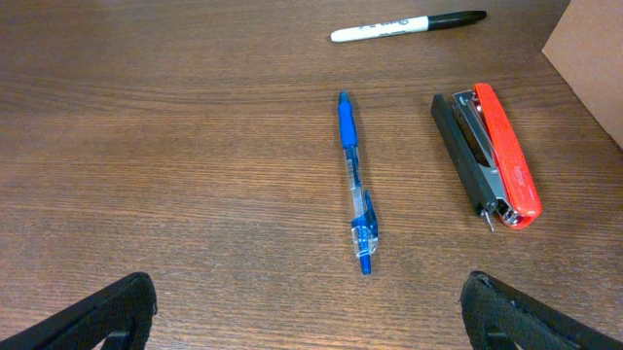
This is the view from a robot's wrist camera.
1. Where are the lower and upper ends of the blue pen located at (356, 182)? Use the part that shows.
(372, 274) and (340, 92)
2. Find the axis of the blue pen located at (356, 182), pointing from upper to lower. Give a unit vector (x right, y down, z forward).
[0.08, 0.87, -0.49]
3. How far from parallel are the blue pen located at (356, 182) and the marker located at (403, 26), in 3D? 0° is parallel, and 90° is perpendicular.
86 degrees
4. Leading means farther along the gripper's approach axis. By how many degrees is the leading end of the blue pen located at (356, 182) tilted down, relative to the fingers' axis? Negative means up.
-35
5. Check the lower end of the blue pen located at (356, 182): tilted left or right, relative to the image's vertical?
right
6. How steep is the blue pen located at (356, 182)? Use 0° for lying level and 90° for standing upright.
2 degrees
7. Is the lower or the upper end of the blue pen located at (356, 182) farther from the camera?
upper
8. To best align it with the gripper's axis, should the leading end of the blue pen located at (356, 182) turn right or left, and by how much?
turn it 6 degrees right
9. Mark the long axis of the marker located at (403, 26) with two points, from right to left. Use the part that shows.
(486, 14) and (331, 37)
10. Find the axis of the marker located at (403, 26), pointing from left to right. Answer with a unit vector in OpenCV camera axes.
[0.99, -0.09, -0.14]
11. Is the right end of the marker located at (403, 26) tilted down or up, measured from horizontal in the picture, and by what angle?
8 degrees up
